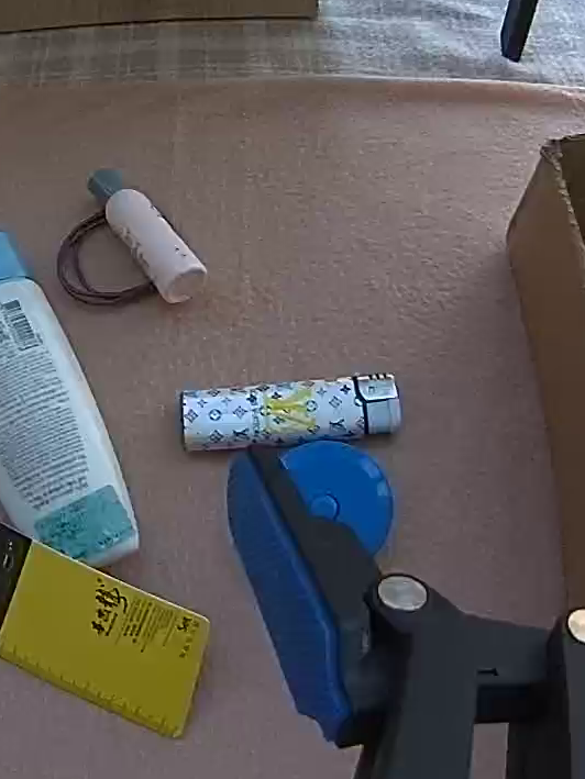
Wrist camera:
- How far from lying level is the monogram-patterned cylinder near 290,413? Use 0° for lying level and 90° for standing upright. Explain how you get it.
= Ends: left 181,424; right 399,399
Axis, right to left (right, down, forward): x=-0.99, y=0.10, z=-0.09
Up: x=0.05, y=-0.34, z=-0.94
Result: 0°
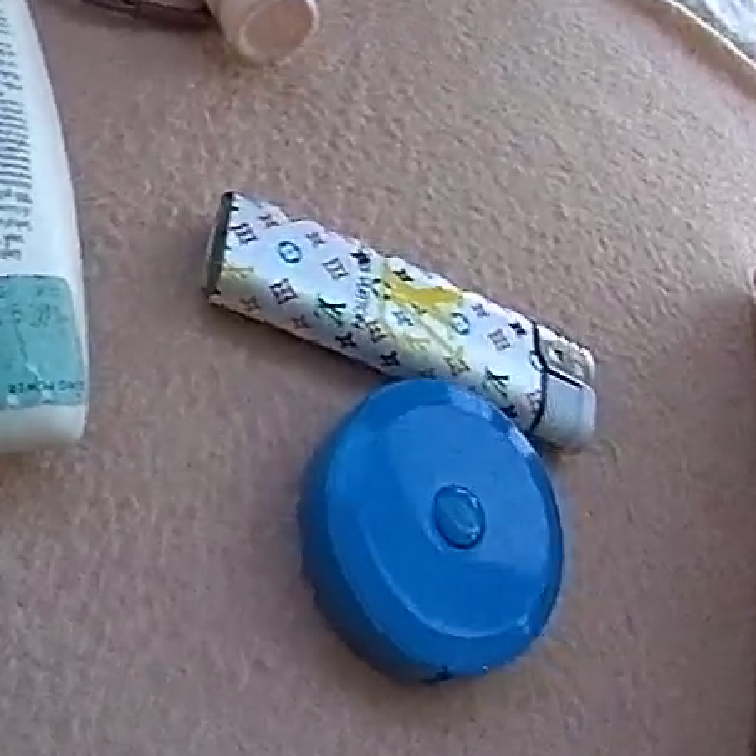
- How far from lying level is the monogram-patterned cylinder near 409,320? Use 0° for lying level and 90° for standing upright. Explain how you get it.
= Ends: left 210,244; right 601,408
Axis, right to left (right, down, forward): x=-0.88, y=-0.31, z=-0.35
Up: x=0.45, y=-0.43, z=-0.78
Result: 0°
